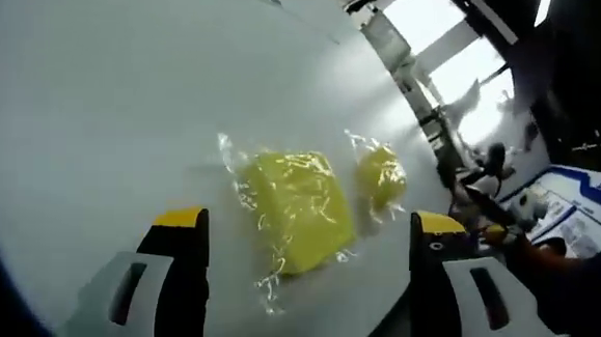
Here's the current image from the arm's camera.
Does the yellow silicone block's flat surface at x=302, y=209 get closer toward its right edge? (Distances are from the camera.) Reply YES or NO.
NO
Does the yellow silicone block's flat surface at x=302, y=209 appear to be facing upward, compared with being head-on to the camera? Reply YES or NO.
YES
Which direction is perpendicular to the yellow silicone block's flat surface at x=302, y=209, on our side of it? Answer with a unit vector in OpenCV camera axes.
[0.64, -0.35, -0.68]
